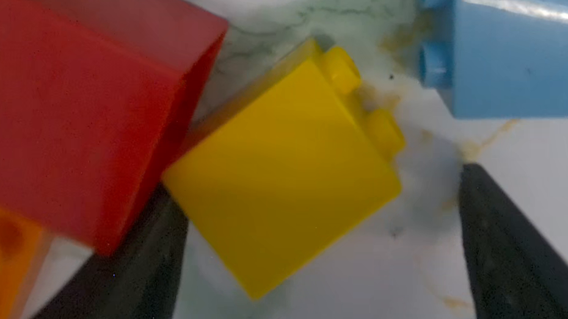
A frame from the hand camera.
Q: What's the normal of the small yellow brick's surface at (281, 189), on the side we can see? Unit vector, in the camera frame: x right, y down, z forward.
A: (-0.10, 0.51, -0.85)
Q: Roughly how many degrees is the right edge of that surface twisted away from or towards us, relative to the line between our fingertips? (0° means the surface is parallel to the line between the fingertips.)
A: Towards by 2 degrees.
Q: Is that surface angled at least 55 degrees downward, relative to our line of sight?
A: No.
